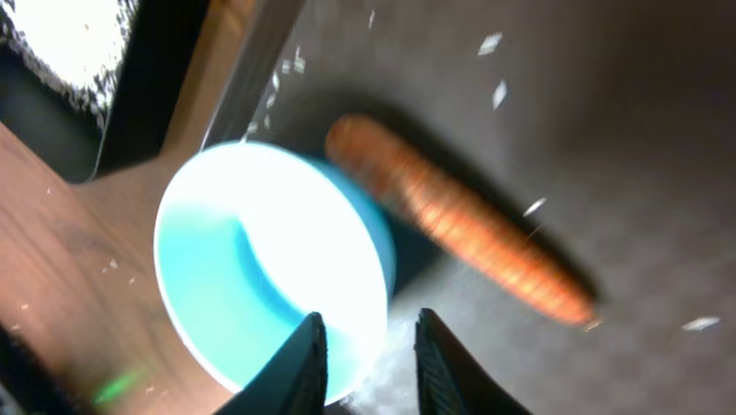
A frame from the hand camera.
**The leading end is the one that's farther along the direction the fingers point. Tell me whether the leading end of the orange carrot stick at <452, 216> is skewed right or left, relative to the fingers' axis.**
Left

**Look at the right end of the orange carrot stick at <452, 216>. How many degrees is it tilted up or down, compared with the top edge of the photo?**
37° down

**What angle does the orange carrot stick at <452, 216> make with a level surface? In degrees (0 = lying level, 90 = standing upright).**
4°

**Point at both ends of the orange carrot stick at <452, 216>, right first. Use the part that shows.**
<591, 322> and <332, 126>

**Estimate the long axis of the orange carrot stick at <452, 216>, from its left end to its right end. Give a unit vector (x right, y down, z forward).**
x=0.79, y=0.61, z=-0.09

